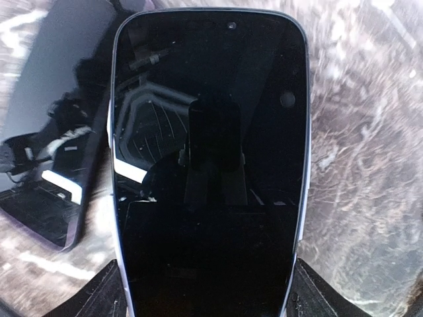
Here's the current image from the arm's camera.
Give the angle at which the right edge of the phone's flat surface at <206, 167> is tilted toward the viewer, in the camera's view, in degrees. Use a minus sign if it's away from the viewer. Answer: 0
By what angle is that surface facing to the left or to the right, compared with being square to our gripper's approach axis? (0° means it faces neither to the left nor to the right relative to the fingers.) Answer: 0°.
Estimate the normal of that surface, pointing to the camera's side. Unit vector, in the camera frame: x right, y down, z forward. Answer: [0.02, 0.07, -1.00]
